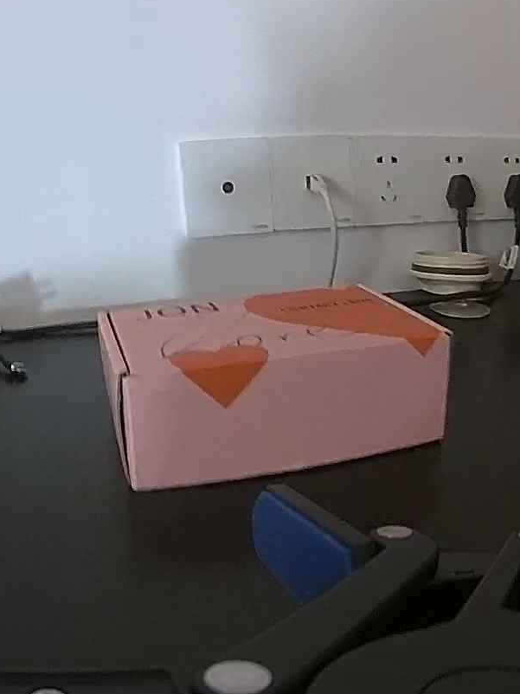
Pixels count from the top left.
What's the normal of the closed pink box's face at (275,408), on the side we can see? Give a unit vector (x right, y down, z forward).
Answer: (0.31, 0.24, -0.92)
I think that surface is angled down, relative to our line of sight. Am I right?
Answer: Yes
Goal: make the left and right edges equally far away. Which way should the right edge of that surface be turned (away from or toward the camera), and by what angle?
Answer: Turn it toward the camera by 20 degrees
